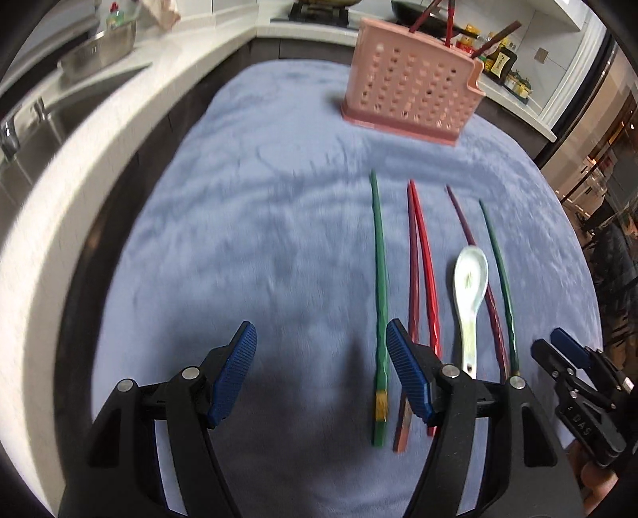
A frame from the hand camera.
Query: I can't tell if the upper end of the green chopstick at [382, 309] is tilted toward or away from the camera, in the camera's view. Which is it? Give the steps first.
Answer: Ends: upper [372, 170]; lower [377, 447]
Axis, lower to upper (right, down, forward): (0.07, -0.88, 0.48)
Result: Away
